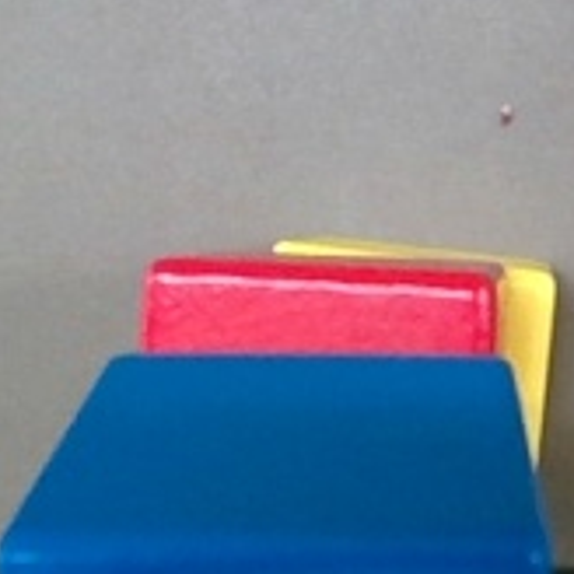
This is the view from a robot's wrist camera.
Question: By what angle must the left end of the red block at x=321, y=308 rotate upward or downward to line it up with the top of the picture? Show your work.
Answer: Ends: left x=142, y=304; right x=499, y=312
Result: Turn it down by 1°.

